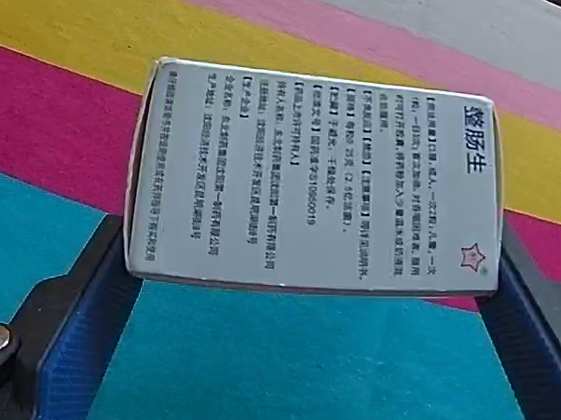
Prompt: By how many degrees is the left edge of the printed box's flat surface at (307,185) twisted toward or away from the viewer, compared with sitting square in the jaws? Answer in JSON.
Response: {"direction": "toward", "degrees": 7}

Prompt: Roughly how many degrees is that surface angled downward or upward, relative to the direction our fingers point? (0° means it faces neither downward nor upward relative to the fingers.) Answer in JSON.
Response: {"direction": "up", "degrees": 38}

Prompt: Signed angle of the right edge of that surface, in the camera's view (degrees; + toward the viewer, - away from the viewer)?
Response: -8

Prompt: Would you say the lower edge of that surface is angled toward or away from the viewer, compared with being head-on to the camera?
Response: Toward.

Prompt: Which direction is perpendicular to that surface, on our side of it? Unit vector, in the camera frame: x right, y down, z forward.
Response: [0.09, -0.14, -0.99]

